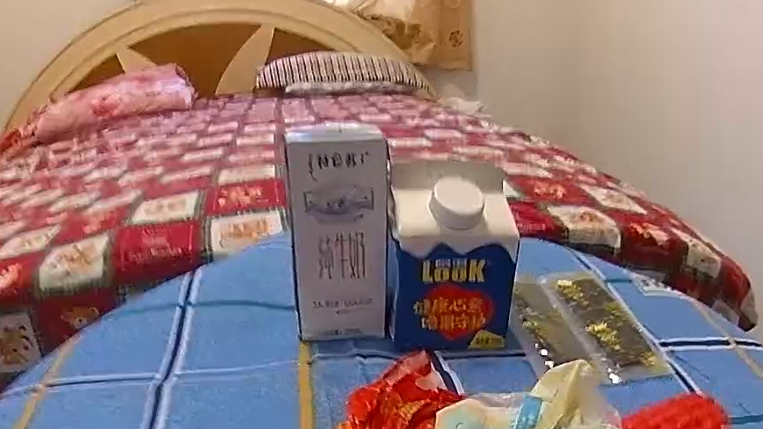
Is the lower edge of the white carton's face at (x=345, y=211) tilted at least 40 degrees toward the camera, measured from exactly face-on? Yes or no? no
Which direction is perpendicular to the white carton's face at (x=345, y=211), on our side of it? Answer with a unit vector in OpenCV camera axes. x=0.14, y=0.28, z=-0.95
